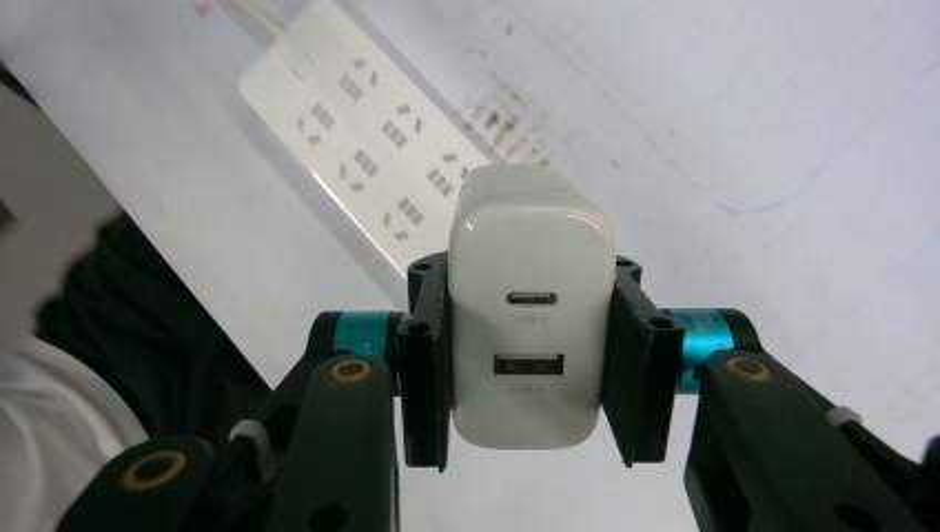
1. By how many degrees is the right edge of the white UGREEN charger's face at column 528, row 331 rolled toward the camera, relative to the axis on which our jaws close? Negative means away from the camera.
1
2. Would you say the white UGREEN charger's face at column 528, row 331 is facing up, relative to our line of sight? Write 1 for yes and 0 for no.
0
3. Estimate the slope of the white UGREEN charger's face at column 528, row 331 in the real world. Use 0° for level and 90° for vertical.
20 degrees
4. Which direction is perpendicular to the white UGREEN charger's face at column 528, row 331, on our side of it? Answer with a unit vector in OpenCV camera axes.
(0.00, 0.30, -0.95)
